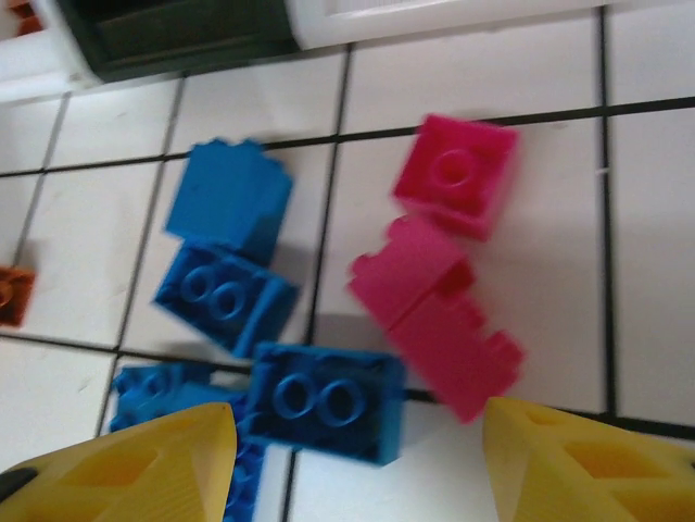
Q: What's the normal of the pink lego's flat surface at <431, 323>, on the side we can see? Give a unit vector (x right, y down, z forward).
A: [-0.38, -0.27, -0.89]
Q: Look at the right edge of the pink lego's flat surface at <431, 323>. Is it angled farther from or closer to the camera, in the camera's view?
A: Closer to the camera
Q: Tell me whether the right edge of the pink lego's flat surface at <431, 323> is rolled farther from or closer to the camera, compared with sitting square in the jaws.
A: Closer to the camera
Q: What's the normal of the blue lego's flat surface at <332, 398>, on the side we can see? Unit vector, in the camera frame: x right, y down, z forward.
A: [-0.38, -0.28, -0.88]
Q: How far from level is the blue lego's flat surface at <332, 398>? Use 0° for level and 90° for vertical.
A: 1°
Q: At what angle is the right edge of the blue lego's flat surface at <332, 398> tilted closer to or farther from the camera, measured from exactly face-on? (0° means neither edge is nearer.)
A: 24° closer to the camera
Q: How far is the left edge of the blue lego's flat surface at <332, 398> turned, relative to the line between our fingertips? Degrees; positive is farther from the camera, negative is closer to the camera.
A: 21
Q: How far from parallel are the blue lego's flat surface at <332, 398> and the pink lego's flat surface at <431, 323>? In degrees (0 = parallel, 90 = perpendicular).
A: 1°
